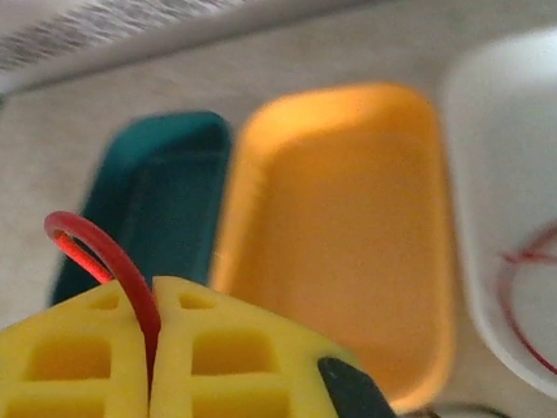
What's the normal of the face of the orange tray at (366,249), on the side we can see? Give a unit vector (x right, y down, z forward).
(-0.39, -0.41, -0.82)

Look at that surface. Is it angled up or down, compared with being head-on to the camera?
Up.

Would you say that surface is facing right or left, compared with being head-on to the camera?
Left.

